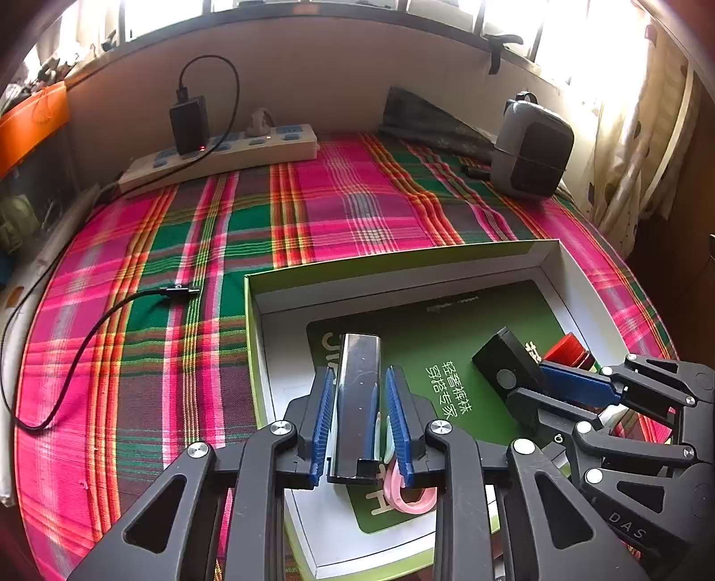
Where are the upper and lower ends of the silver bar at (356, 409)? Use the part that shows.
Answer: (361, 334) and (351, 484)
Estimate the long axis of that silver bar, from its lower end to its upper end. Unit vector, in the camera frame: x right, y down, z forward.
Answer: (0.06, -0.76, 0.65)
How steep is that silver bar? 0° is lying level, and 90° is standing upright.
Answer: 0 degrees
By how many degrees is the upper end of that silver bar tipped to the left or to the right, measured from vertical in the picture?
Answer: 4 degrees to the right
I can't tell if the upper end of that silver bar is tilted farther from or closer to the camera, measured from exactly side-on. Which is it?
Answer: farther from the camera
